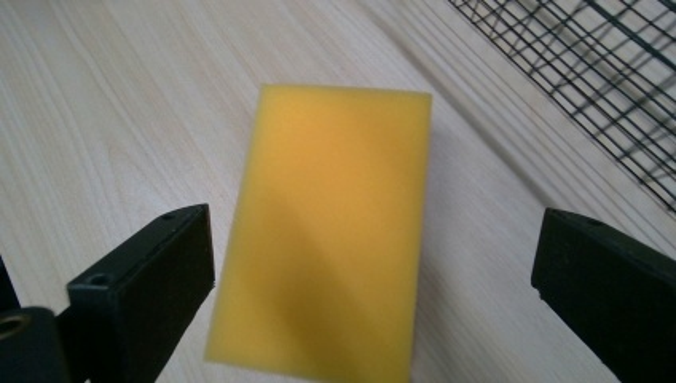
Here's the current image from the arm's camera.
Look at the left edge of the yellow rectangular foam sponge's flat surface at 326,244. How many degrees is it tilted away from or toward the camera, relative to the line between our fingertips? Away by 6°
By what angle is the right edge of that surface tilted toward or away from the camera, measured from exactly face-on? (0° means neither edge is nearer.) Toward by 7°
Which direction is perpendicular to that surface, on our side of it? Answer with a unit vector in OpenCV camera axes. x=-0.09, y=-0.25, z=-0.96
